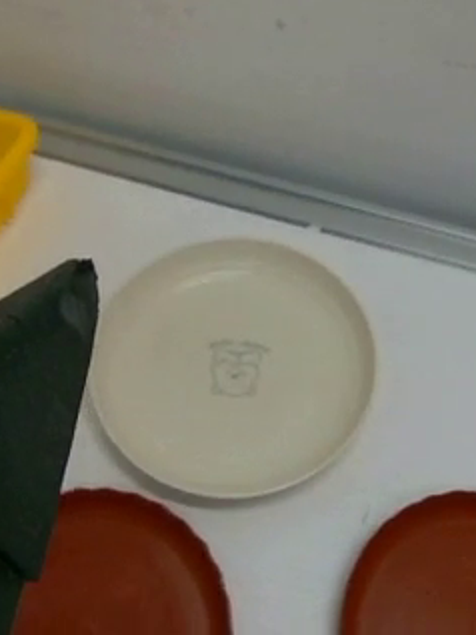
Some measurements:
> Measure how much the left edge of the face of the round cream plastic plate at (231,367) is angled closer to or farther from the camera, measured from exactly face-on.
1 degree closer to the camera.
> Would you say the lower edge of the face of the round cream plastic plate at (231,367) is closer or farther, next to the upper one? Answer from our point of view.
Closer.
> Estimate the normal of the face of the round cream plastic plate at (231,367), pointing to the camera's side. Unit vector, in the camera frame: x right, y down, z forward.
(0.02, -0.51, -0.86)
